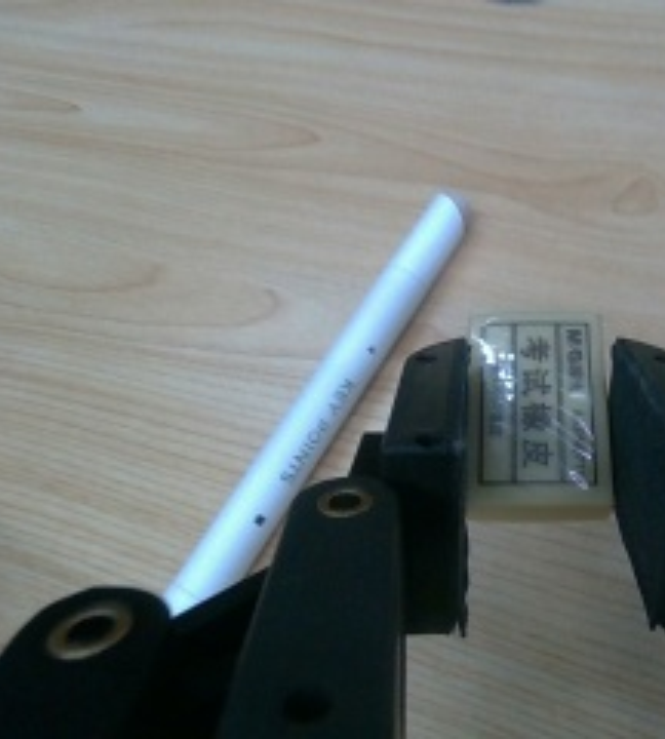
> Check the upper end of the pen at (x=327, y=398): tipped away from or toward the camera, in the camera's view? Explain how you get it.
Ends: upper (x=459, y=199); lower (x=183, y=618)
Axis, lower to upper (right, down, forward): [0.54, -0.82, 0.21]
Result: Away.
